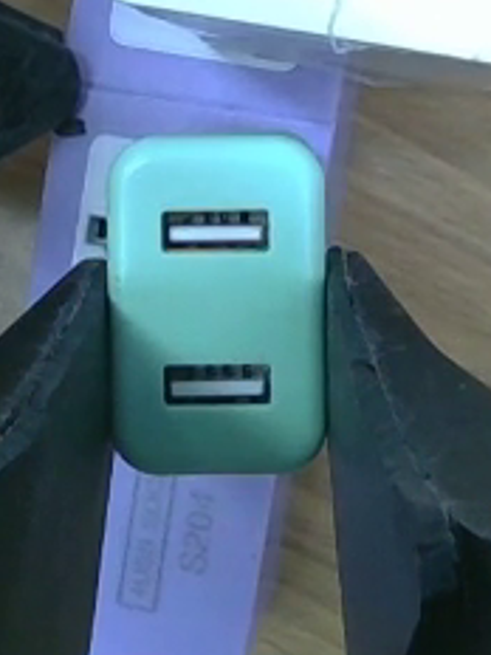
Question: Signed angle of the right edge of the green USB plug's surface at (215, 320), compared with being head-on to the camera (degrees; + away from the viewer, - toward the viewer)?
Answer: -3

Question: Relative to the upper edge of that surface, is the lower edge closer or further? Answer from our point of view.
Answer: further

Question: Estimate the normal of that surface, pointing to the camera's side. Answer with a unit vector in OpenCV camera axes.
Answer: x=-0.02, y=0.17, z=-0.99

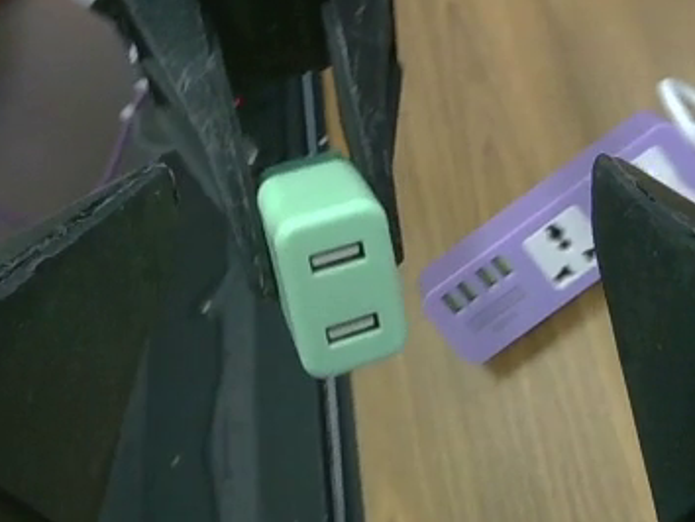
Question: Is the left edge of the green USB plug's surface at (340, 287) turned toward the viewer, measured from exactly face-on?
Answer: yep

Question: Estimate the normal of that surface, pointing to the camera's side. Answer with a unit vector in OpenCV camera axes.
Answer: x=0.21, y=0.34, z=-0.91

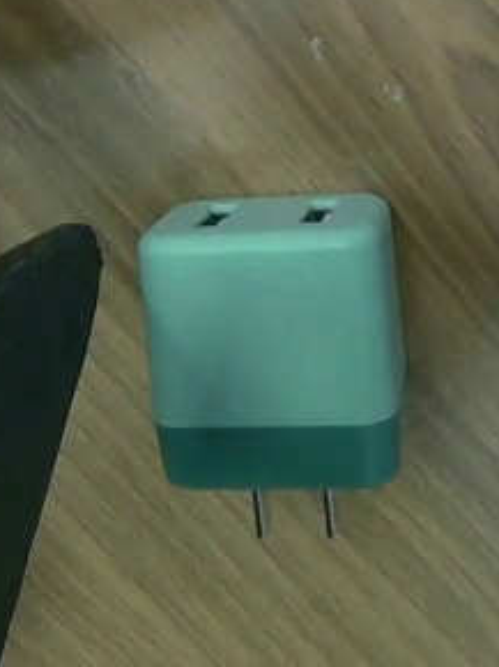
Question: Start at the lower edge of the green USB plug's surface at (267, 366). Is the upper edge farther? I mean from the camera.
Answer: nope

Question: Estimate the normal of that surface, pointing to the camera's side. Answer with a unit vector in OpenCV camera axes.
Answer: x=-0.25, y=0.39, z=-0.89

